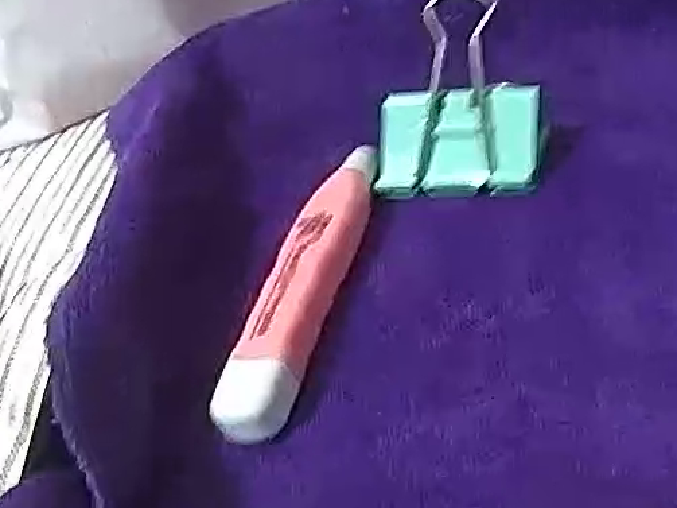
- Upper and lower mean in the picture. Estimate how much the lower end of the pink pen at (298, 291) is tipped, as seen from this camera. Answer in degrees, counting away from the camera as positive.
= -39
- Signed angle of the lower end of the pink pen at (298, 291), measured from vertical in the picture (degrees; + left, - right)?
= 25
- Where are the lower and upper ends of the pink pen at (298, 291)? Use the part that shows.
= (235, 441) and (371, 146)
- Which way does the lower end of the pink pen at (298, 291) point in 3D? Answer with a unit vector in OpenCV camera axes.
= x=-0.31, y=0.69, z=-0.65
